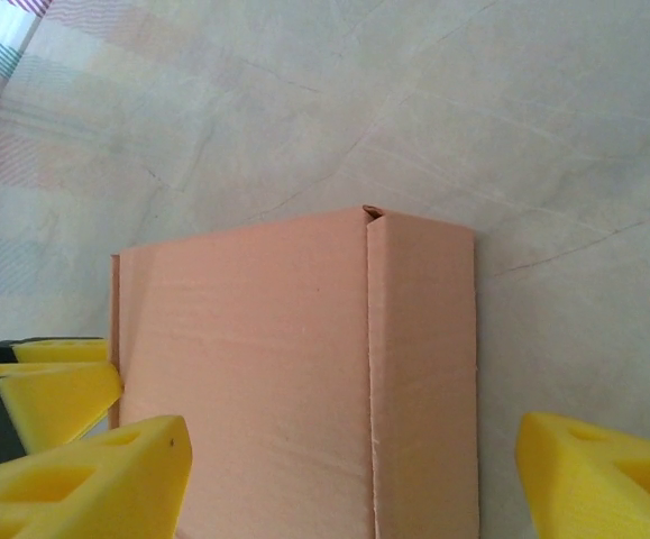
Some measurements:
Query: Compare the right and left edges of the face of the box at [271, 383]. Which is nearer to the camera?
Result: right
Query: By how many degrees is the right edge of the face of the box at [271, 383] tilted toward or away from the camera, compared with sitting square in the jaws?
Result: 42° toward
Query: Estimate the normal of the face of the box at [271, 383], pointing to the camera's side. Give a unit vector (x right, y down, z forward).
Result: (-0.71, -0.02, -0.70)
